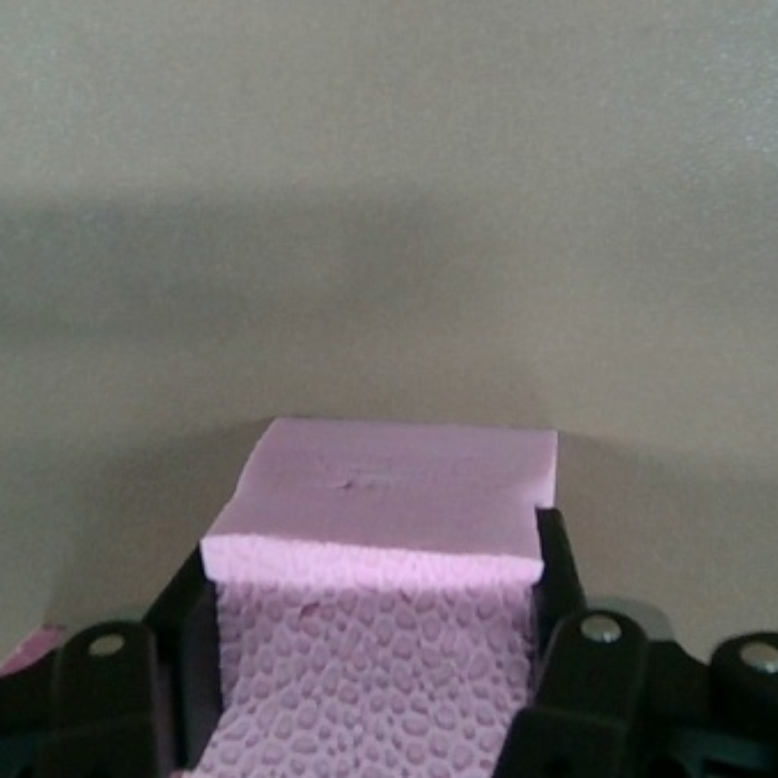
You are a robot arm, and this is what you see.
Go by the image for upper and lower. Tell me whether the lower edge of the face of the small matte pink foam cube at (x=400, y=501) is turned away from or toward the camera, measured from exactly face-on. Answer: toward the camera
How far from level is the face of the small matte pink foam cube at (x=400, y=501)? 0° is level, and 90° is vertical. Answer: 89°
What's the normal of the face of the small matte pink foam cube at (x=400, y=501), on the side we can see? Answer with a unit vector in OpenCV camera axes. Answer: (0.05, -0.96, -0.27)
